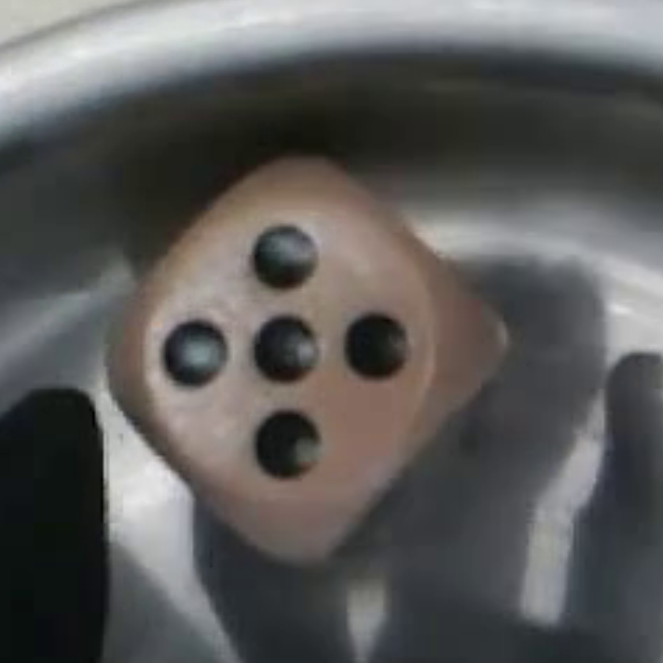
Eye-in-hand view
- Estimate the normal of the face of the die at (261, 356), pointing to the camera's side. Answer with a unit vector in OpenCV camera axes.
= x=-0.10, y=0.07, z=-0.99
